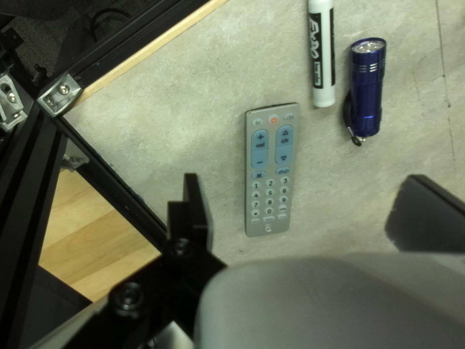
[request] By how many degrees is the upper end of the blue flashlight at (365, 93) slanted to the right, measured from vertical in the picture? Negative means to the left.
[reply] 8
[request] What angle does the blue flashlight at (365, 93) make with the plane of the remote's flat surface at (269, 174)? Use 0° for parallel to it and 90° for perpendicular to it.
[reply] 7°
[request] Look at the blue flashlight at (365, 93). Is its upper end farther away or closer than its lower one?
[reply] Closer
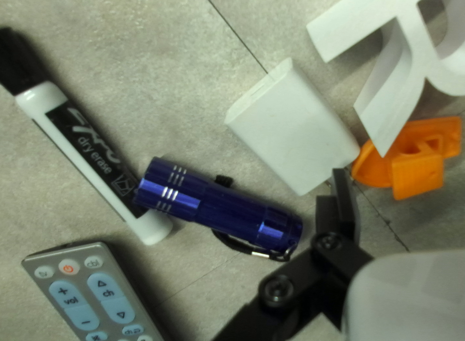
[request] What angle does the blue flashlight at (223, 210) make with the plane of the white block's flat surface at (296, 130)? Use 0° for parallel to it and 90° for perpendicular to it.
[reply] 1°
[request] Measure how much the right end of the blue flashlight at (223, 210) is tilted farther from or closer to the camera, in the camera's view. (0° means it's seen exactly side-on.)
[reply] 12° farther
